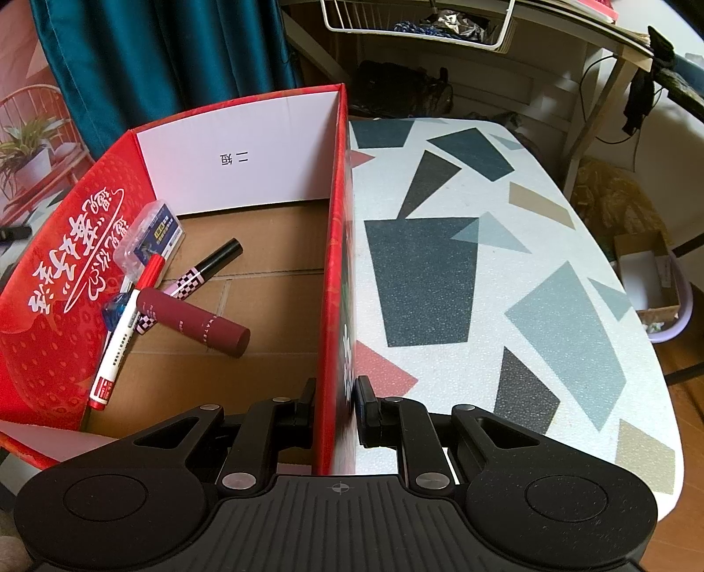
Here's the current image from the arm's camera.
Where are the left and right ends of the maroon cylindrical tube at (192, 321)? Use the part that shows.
(138, 295) and (247, 345)
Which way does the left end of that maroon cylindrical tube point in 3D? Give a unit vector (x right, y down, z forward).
(-0.94, -0.32, 0.12)
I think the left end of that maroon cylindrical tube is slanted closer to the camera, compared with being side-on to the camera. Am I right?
no
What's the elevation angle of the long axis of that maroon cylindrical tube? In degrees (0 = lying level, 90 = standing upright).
8 degrees
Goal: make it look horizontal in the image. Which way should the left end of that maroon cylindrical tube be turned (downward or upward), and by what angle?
turn it 25 degrees down
